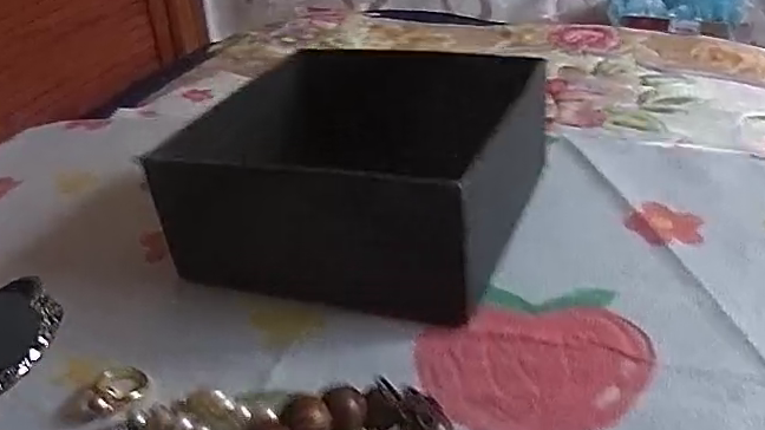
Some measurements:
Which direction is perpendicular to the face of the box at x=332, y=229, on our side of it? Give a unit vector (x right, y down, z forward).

[-0.38, 0.50, -0.78]

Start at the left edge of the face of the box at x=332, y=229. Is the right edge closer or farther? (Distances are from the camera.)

closer

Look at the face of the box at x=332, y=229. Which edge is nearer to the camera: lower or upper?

the upper edge

